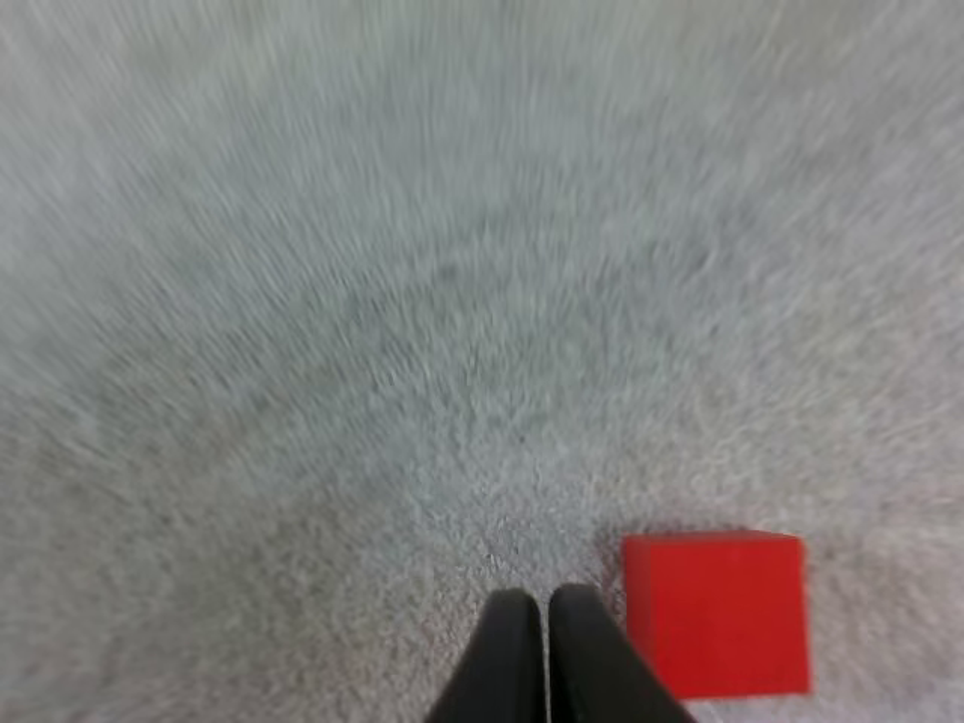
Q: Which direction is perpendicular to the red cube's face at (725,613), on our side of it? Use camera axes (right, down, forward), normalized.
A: [0.00, -0.10, -1.00]
